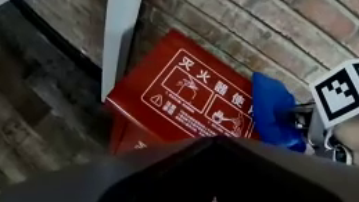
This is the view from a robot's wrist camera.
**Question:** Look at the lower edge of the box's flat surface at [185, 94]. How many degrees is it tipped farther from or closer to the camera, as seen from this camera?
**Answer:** 21° closer to the camera.

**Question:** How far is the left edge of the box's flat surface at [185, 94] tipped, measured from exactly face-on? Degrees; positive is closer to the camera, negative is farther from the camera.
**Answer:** 17

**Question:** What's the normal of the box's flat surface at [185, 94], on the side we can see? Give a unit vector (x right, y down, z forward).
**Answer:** x=0.26, y=-0.31, z=-0.92

